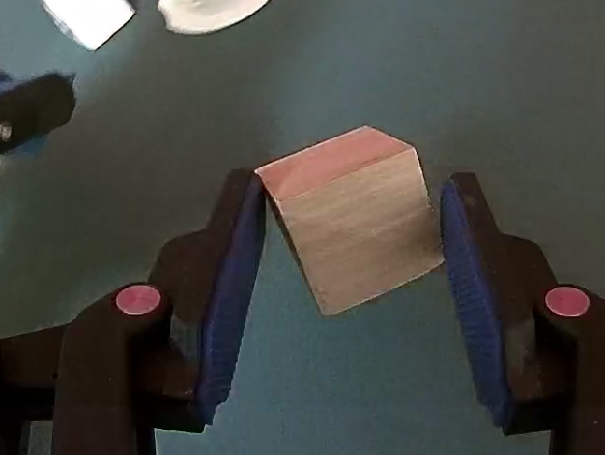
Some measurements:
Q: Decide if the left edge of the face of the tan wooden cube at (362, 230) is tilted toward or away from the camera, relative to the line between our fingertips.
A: Toward
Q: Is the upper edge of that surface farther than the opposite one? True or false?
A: False
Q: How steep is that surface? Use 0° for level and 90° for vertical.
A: 61 degrees
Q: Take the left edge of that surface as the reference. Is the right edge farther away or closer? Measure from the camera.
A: Farther away
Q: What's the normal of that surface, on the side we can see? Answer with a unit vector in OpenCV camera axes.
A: (0.22, 0.41, -0.89)
